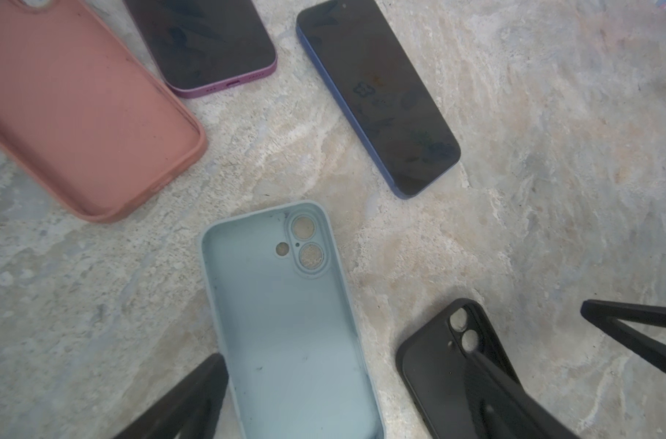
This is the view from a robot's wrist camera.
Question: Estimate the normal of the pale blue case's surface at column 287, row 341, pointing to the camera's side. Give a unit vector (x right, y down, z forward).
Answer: [0.25, -0.18, -0.95]

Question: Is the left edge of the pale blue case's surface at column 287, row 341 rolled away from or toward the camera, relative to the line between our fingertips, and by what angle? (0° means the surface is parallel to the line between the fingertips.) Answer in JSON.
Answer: {"direction": "toward", "degrees": 17}

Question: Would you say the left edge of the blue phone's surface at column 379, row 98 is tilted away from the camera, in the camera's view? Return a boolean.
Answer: False

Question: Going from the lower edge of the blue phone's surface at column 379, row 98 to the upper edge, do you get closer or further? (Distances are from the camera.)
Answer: Further.

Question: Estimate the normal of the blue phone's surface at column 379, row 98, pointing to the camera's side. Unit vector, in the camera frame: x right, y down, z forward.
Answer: [0.25, -0.18, -0.95]

